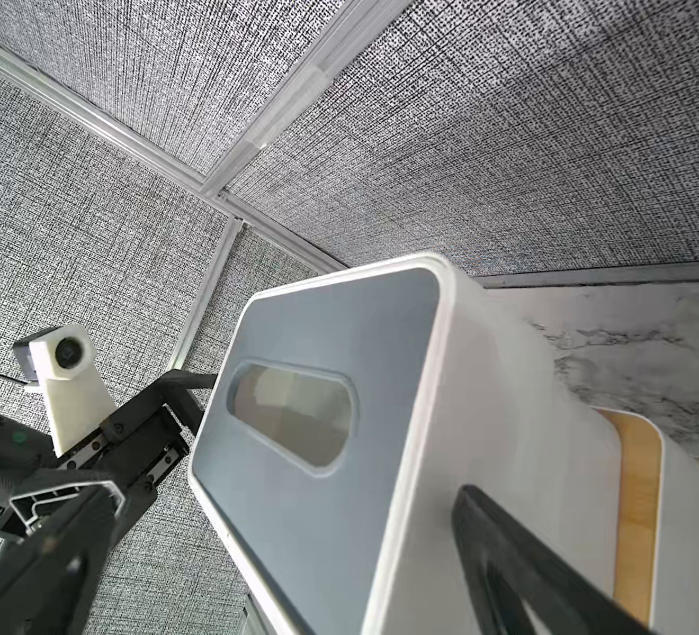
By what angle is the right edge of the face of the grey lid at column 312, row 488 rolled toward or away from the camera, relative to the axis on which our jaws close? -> Toward by 55°
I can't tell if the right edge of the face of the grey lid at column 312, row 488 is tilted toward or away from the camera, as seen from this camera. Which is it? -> Toward
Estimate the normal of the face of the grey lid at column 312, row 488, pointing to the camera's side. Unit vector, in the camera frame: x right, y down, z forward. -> [-0.73, -0.39, -0.56]
